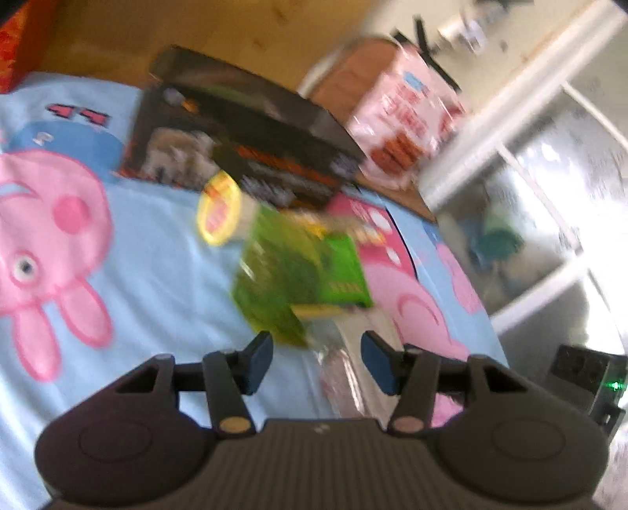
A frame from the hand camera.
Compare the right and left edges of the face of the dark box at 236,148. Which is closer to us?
The left edge.
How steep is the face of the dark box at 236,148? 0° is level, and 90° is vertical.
87°.
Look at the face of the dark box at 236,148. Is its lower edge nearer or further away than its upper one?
Further away.
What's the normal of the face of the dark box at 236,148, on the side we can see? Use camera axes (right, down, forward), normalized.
[0.32, 0.75, -0.58]
